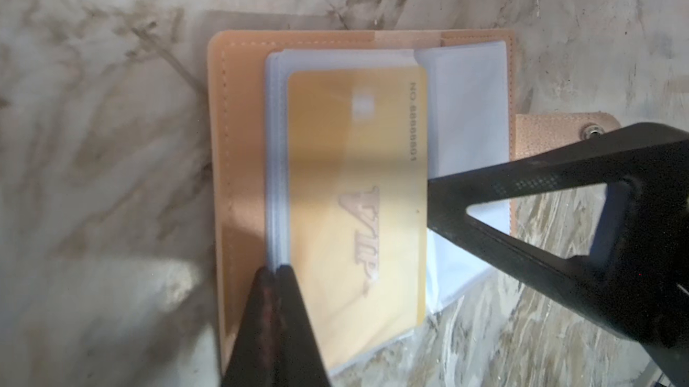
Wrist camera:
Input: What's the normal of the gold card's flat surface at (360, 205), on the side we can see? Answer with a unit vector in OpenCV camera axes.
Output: [0.64, 0.28, -0.72]
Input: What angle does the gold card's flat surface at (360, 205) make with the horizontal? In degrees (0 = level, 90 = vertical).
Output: 5°
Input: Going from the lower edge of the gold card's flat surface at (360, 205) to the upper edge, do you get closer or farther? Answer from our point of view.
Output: closer
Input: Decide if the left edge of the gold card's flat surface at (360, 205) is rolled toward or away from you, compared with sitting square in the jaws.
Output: toward
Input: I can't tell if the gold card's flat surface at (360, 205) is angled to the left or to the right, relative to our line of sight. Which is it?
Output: right
